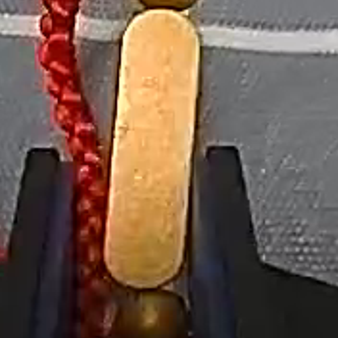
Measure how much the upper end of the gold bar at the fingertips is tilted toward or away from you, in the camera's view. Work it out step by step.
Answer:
Ends: upper 160,9; lower 144,288
Axis, lower to upper (right, down, forward): [0.05, -0.98, 0.18]
Result: Away from me by 12°
